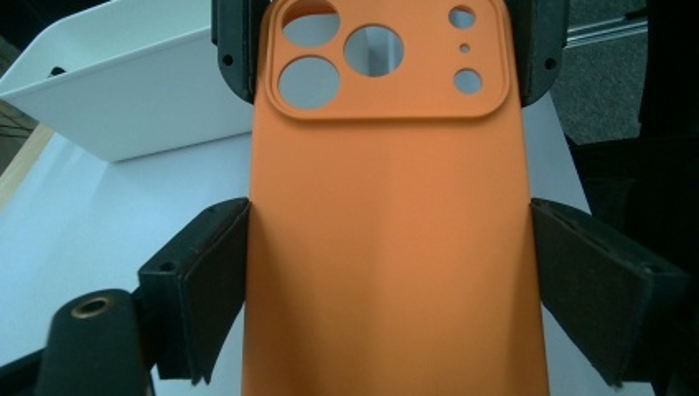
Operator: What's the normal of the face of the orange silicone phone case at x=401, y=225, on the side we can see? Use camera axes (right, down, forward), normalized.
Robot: (-0.01, -0.20, -0.98)
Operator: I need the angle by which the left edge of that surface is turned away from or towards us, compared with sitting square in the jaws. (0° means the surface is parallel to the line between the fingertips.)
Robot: 0°
